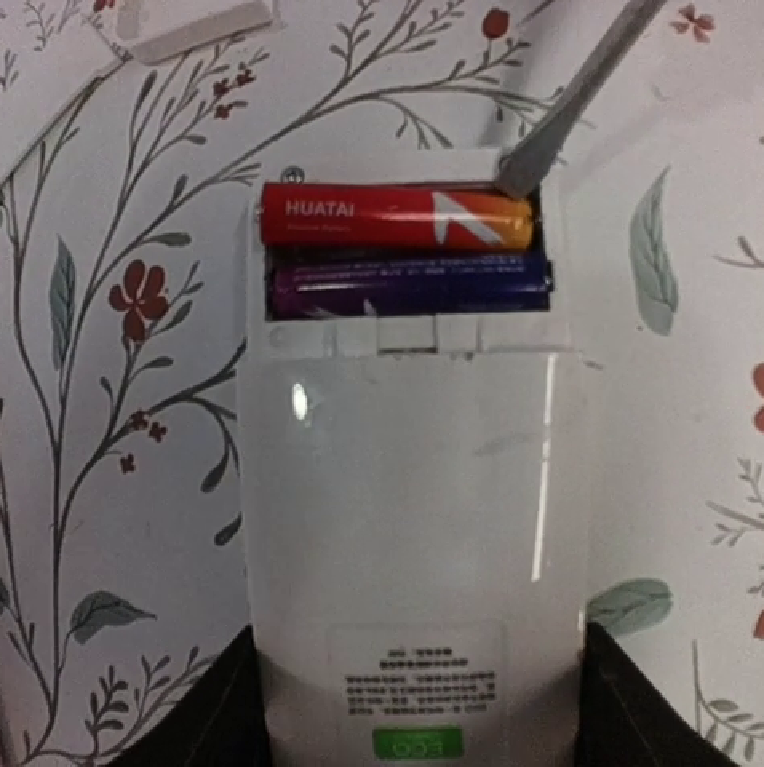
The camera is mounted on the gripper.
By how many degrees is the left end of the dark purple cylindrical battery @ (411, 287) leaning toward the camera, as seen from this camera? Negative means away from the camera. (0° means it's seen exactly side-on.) -1
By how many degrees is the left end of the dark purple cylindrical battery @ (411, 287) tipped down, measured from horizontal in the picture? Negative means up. 2
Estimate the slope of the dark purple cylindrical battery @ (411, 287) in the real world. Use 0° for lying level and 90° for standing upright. 4°
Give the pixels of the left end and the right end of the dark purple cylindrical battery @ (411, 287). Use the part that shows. (270, 295) and (552, 283)
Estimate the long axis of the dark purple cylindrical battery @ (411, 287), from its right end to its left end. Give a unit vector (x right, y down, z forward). (-1.00, 0.04, 0.08)
